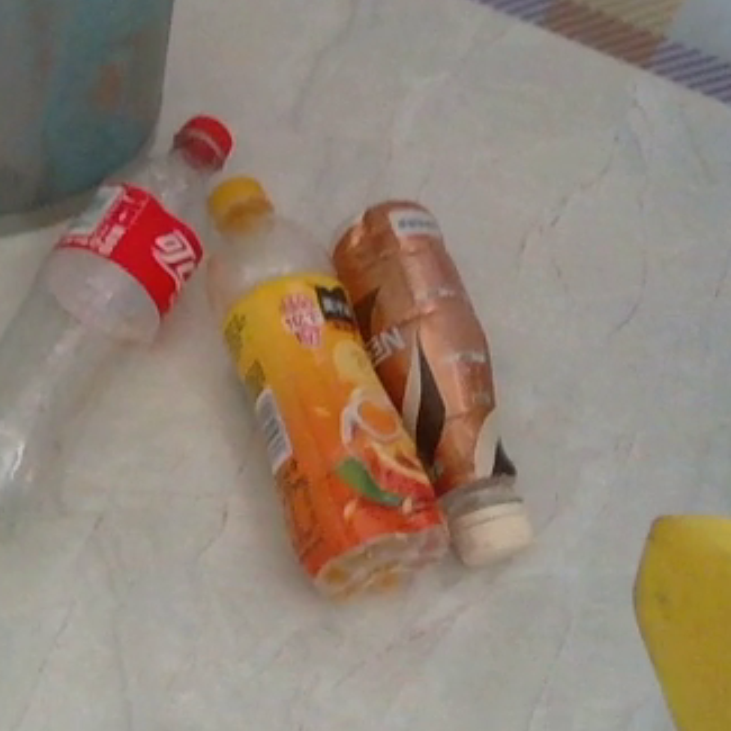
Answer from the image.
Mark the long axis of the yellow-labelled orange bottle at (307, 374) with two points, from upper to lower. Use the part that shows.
(226, 181) and (394, 583)
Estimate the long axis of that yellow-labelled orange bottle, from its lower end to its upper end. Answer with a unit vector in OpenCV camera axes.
(-0.36, -0.78, 0.50)
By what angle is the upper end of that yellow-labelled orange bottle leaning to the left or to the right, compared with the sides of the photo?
23° left.
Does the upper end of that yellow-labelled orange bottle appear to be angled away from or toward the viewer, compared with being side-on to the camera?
Away.
